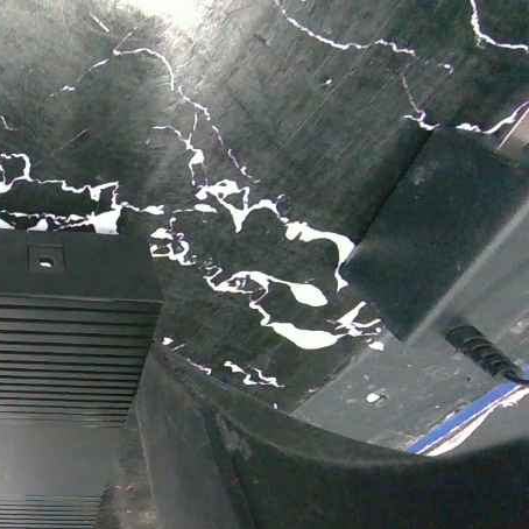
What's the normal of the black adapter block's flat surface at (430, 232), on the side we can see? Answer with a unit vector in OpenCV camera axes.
(-0.83, -0.11, -0.55)

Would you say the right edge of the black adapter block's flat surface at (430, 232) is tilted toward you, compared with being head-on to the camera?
Yes

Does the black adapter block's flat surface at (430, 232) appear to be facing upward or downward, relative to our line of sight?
Upward

